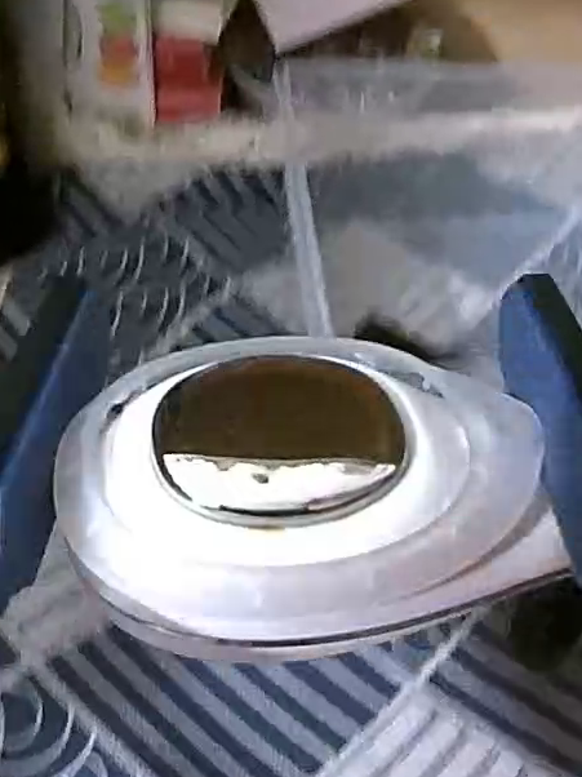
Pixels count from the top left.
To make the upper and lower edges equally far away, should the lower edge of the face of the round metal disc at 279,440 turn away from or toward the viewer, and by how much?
turn it away from the viewer by 39 degrees
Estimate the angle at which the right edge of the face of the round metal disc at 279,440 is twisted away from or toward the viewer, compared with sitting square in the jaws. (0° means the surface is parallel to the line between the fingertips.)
away by 3 degrees
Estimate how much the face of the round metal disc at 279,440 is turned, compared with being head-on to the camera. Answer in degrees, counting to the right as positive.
3
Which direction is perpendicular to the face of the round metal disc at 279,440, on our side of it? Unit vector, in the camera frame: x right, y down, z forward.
[0.05, -0.68, -0.73]
